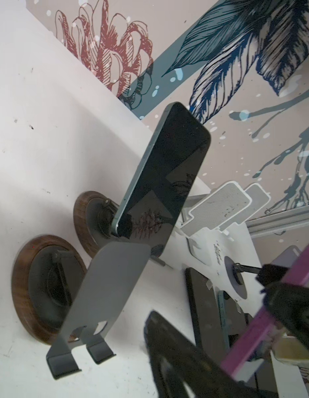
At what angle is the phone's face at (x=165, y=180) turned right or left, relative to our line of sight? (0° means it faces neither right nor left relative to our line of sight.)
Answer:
49 deg right
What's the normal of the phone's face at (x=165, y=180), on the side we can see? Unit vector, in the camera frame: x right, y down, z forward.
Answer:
[0.72, 0.11, -0.68]
